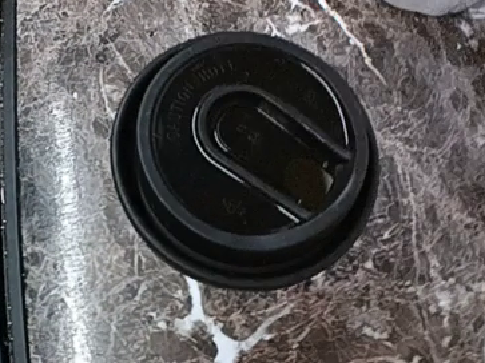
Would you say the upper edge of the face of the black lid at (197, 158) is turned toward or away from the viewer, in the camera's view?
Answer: Away
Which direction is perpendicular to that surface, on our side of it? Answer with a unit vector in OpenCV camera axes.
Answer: [0.11, -0.29, -0.95]
